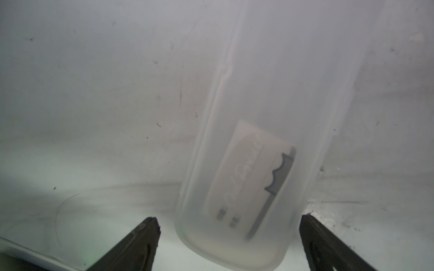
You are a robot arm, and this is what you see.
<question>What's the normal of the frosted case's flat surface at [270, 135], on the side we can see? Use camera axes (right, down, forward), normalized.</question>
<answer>x=-0.12, y=0.10, z=-0.99</answer>
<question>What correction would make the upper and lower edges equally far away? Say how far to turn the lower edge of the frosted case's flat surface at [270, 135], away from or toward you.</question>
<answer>Turn it toward me by 6°.</answer>
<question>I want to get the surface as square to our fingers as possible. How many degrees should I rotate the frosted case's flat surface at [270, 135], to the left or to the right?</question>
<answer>Turn it right by 5°.</answer>
